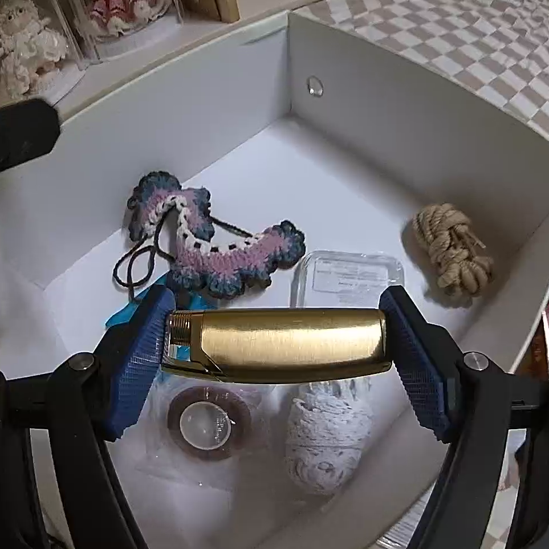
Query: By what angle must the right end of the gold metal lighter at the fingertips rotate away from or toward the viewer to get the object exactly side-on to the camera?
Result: Turn it toward the viewer by 1°.
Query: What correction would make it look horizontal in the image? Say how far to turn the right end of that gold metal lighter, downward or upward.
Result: 0°.
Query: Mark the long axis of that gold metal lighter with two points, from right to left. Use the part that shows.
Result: (391, 342) and (161, 342)
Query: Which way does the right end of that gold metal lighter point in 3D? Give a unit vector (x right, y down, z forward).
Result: (1.00, 0.00, 0.01)
